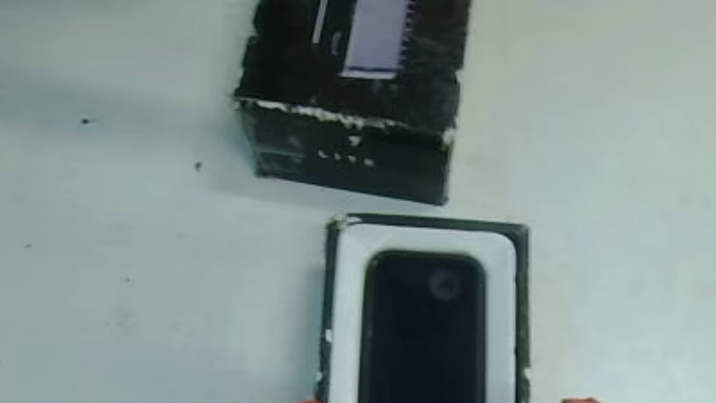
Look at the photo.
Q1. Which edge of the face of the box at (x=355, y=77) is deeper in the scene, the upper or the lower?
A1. upper

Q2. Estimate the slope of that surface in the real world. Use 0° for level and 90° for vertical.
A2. 1 degree

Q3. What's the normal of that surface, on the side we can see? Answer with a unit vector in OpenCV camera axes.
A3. x=-0.03, y=-0.56, z=-0.83

